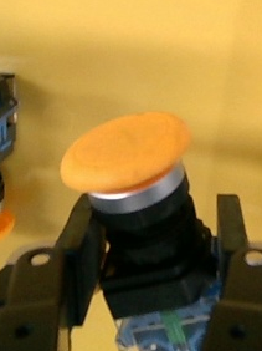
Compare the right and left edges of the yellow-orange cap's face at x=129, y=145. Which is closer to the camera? Right.
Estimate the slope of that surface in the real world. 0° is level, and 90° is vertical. 78°.
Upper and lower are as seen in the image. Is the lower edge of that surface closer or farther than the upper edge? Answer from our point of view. Closer.
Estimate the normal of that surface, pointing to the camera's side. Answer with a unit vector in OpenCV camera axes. x=-0.17, y=-0.80, z=-0.57
